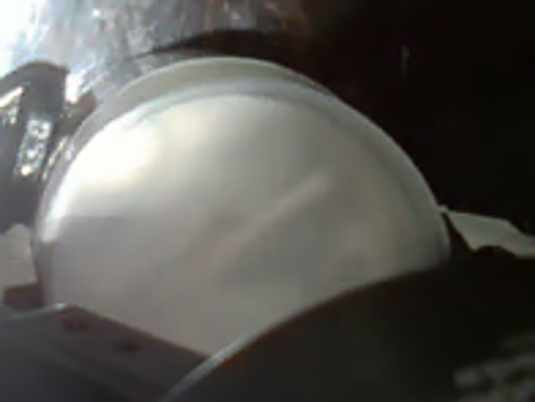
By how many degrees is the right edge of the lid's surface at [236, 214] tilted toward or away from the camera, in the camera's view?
2° away
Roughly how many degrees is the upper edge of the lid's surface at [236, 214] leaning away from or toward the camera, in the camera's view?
14° toward
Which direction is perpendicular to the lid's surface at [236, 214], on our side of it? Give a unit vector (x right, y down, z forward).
(0.06, 0.22, -0.97)
